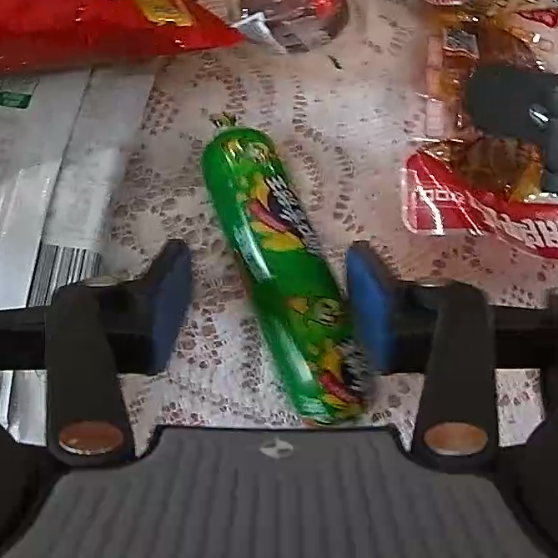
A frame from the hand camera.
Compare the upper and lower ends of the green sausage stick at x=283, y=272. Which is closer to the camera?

Lower

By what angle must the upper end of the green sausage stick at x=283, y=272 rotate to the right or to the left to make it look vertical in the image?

Turn it right by 21°

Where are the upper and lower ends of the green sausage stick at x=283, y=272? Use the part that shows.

x=227, y=120 and x=341, y=423

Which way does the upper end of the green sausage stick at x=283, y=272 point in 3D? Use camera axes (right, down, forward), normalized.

(-0.34, -0.91, 0.22)

